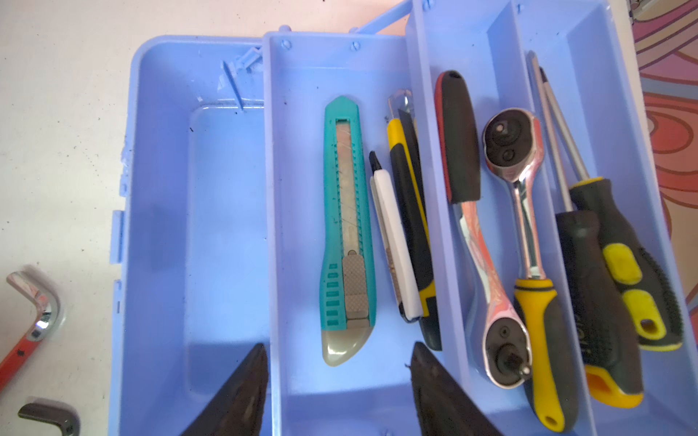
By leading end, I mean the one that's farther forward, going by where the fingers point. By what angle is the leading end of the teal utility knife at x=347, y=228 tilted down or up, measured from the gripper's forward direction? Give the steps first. Ends: upper x=342, y=96; lower x=351, y=366
Axis, lower to upper (right, down, forward): [-0.04, -0.98, 0.21]
Fingers: [-0.06, -0.45, 0.89]
Result: Up by 51 deg.
